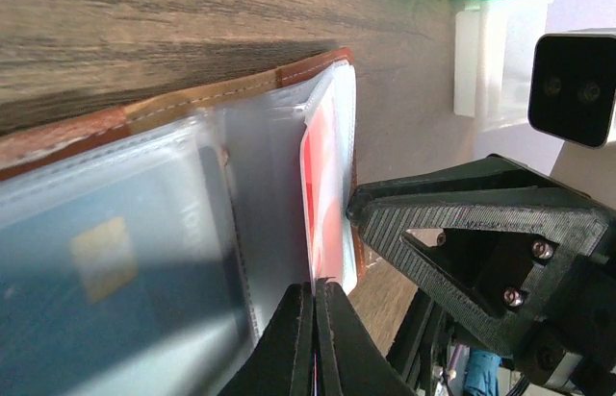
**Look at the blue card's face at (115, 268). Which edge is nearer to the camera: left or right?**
Left

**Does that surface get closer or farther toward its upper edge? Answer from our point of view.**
Closer

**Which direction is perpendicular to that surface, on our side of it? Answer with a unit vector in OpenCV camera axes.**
(0.87, 0.12, -0.48)

